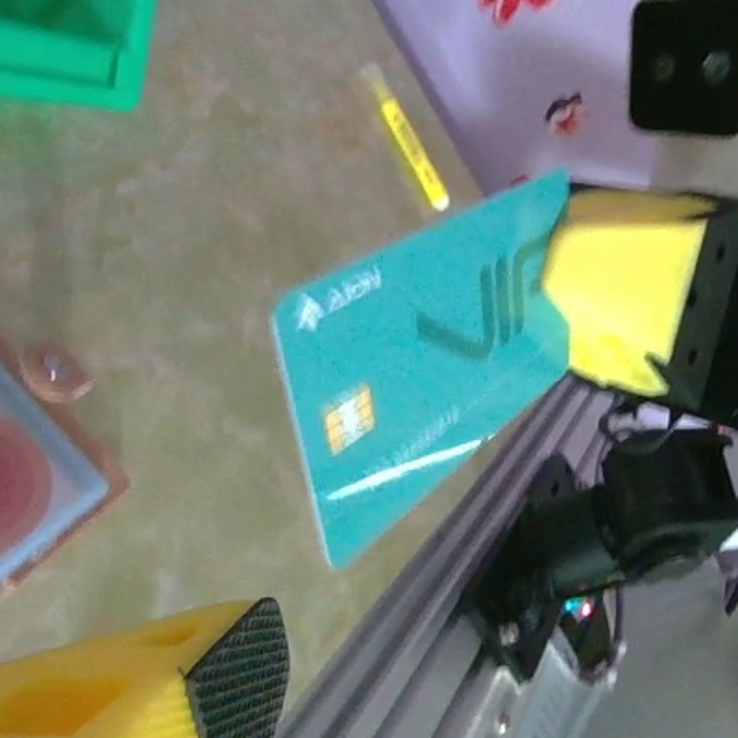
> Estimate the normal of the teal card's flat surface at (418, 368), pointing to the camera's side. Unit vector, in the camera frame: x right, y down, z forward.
[0.68, 0.22, -0.70]
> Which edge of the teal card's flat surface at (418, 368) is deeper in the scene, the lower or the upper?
lower
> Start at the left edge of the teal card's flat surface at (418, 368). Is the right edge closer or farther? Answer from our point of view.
farther
